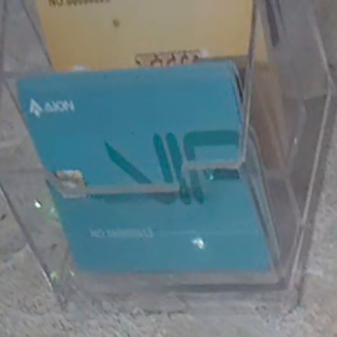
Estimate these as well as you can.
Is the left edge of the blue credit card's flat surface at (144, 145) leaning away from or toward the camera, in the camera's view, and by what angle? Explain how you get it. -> Normal (right, down, forward): x=-0.50, y=0.21, z=-0.84
Result: 32° away from the camera
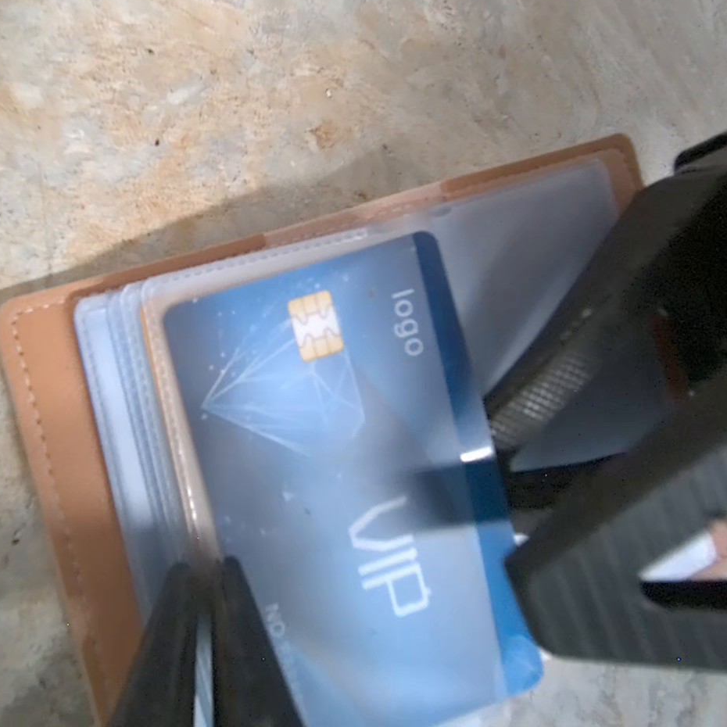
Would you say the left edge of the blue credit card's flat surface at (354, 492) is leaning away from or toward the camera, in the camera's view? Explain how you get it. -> Normal (right, down, forward): x=0.35, y=0.13, z=-0.93
Result: toward the camera
